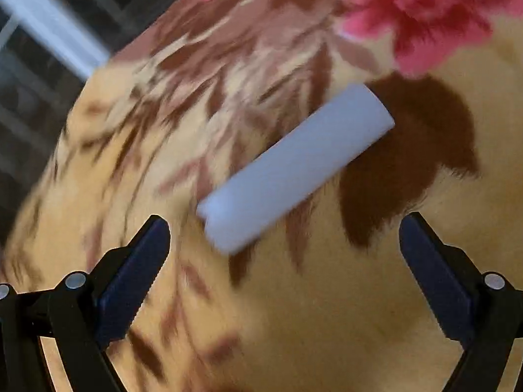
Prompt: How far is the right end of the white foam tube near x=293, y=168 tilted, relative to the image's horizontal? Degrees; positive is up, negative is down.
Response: 39

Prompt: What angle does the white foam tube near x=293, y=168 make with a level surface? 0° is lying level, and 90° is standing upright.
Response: 3°

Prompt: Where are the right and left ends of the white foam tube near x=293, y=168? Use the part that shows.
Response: x=378, y=98 and x=207, y=237

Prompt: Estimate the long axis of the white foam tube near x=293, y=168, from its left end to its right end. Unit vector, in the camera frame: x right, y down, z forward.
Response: (0.77, -0.62, -0.16)

